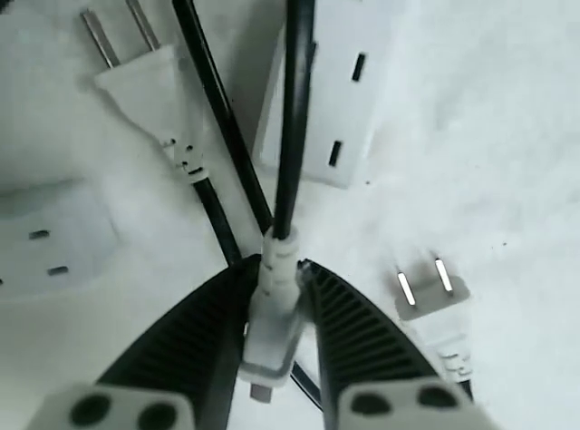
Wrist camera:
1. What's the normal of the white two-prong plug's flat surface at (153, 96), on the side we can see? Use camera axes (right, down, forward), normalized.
(0.03, 0.34, -0.94)
